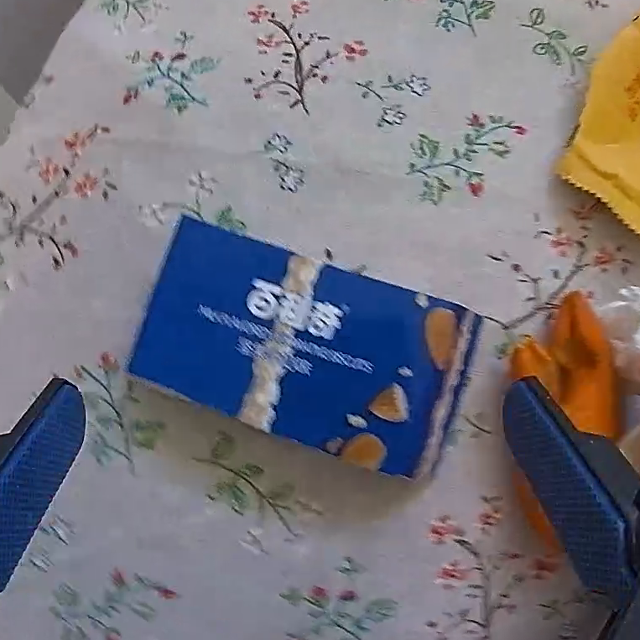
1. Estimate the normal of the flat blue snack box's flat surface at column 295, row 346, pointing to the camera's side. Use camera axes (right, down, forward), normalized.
[-0.03, -0.08, -1.00]
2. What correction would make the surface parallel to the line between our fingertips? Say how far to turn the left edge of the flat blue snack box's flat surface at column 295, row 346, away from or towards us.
turn it towards us by 5°
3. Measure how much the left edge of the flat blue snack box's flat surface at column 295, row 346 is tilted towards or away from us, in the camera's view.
away by 5°
